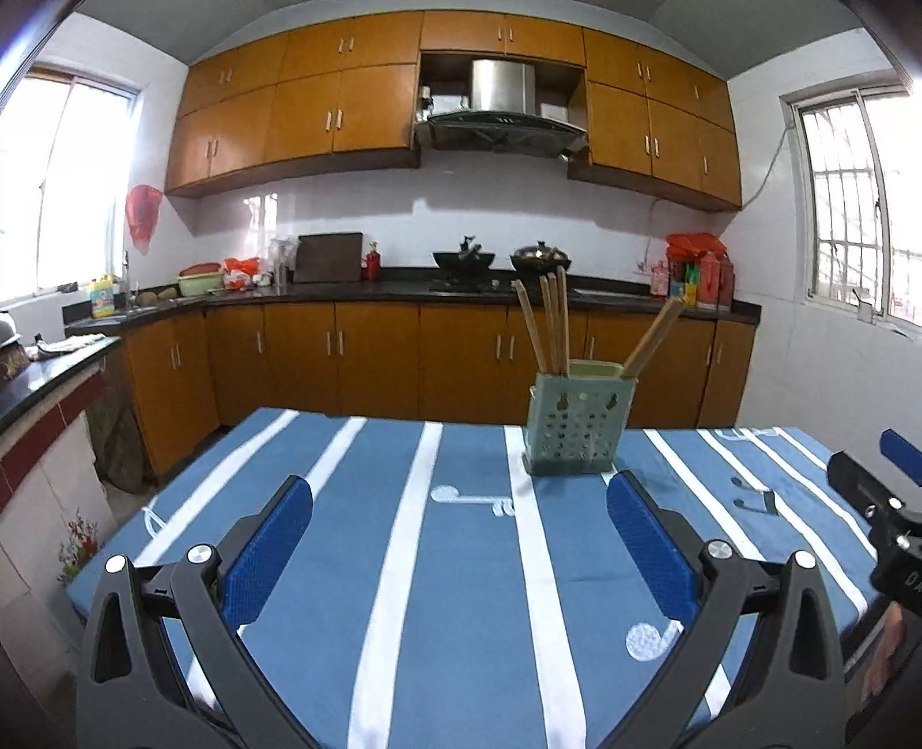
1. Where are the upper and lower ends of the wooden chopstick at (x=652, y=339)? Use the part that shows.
(x=678, y=298) and (x=625, y=378)
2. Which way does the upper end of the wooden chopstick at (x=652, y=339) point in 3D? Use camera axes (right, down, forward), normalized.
(0.31, -0.73, -0.61)
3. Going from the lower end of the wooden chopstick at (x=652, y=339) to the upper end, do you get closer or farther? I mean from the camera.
closer
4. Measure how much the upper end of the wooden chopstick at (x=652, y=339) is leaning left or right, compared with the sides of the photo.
right by 34 degrees
